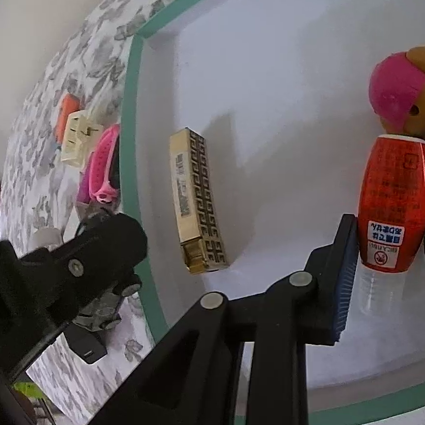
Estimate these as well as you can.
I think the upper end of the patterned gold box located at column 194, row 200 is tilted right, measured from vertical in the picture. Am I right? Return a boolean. false
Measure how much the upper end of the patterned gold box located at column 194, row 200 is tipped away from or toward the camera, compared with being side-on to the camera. 21 degrees away from the camera
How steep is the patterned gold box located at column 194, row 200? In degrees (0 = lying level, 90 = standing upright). 1 degree
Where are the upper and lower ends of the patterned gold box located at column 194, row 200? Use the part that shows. column 187, row 127 and column 208, row 271
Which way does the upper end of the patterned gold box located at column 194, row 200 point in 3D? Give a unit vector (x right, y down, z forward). x=-0.16, y=-0.94, z=0.29
